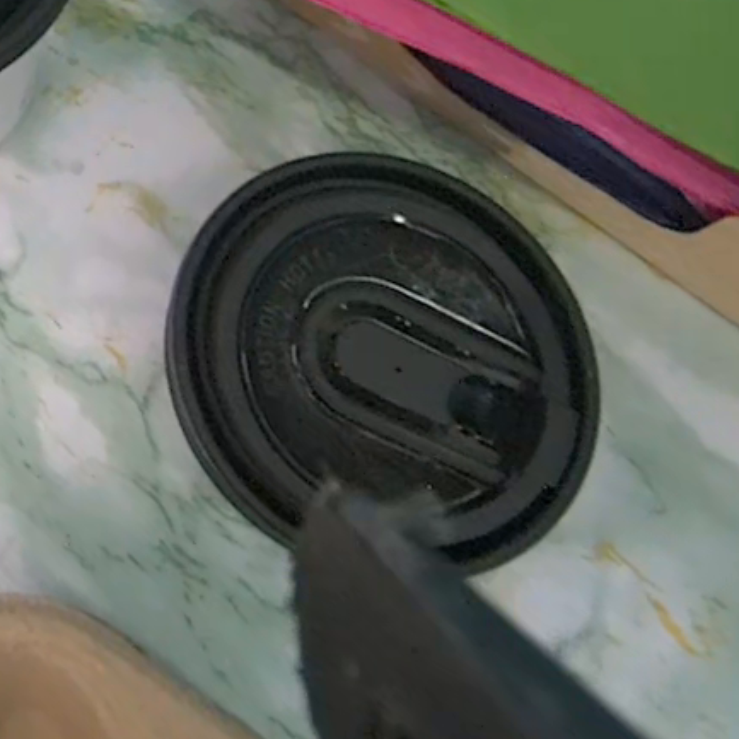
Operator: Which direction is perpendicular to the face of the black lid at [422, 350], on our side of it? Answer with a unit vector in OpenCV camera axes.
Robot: [0.10, 0.05, -0.99]
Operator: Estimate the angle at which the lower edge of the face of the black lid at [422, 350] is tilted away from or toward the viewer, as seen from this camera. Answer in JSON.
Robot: {"direction": "away", "degrees": 2}
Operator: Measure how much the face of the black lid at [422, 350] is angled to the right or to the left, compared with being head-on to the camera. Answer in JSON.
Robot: {"direction": "right", "degrees": 8}
